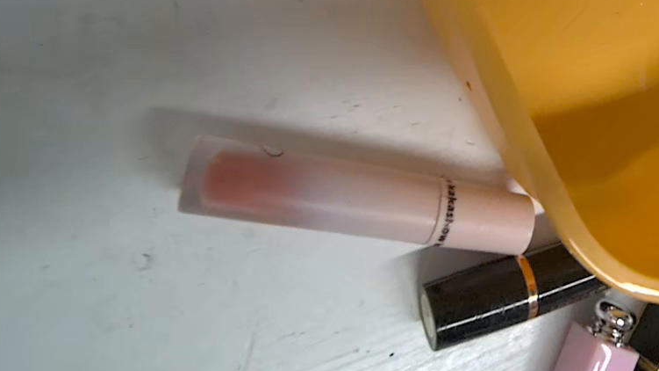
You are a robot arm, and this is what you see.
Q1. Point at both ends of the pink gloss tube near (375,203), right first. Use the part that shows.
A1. (534,227) and (184,174)

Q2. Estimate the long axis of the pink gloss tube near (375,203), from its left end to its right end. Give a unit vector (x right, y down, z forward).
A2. x=0.98, y=0.19, z=0.09

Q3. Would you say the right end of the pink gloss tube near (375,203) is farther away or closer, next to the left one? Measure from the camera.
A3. Farther away

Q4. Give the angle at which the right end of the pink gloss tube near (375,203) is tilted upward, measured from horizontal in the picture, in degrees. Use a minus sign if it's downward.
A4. -9

